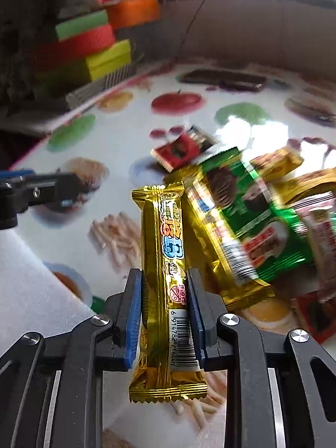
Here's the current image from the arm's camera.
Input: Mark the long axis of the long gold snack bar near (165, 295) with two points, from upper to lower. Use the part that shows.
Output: (159, 183) and (170, 406)
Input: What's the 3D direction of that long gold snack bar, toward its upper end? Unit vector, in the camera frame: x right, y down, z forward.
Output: (-0.05, -0.85, 0.53)
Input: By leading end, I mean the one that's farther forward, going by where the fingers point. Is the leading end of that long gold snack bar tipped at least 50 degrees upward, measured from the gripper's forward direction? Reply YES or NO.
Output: NO
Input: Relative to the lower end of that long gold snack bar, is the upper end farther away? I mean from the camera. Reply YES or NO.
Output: YES
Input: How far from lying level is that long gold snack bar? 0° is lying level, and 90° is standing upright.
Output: 5 degrees.
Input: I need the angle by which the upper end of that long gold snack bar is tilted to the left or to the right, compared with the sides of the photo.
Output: 3 degrees to the left.
